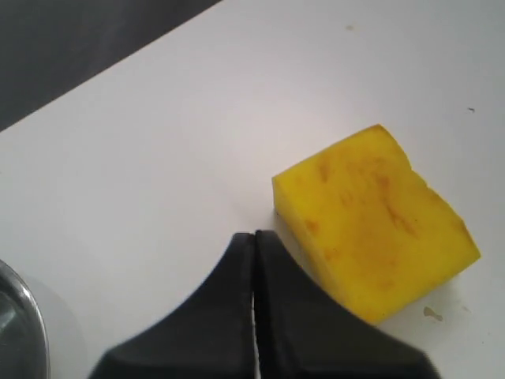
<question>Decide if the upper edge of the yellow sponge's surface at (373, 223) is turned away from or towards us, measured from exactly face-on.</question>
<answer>away from us</answer>
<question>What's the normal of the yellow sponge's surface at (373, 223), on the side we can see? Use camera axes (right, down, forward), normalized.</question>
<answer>(-0.07, -0.40, -0.91)</answer>
